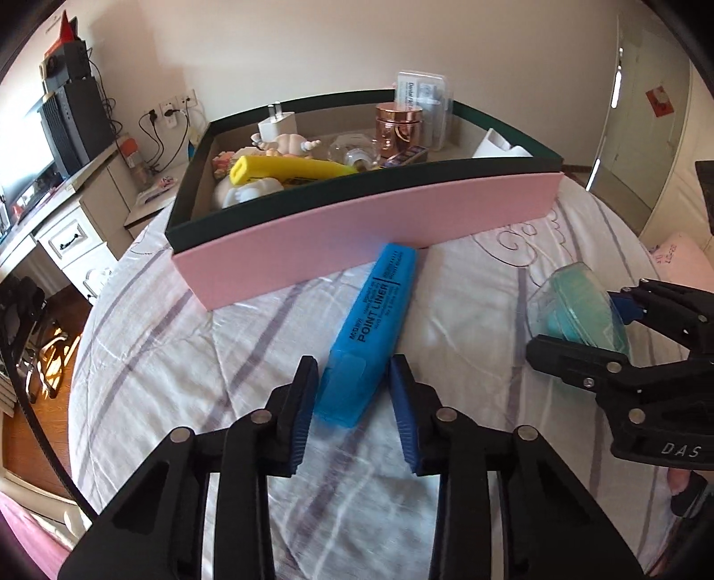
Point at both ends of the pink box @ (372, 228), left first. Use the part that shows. (181, 289) and (565, 190)
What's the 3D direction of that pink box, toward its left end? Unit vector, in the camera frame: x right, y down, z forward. (-0.94, 0.30, -0.18)
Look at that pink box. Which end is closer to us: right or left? left
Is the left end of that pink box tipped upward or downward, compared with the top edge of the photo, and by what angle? down by 14°
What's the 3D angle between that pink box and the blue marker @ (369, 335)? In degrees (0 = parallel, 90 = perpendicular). 50°
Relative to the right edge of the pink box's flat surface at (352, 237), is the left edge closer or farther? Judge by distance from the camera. closer
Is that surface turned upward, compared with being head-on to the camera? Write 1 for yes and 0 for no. 0
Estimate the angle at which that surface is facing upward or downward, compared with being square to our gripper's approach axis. down by 34°
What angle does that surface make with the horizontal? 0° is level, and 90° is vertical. 89°
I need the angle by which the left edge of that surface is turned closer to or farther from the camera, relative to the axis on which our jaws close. closer by 19°
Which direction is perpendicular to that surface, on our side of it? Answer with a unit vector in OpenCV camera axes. (0.34, 0.71, -0.61)
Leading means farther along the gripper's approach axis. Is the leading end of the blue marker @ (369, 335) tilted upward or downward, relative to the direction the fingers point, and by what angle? up by 39°
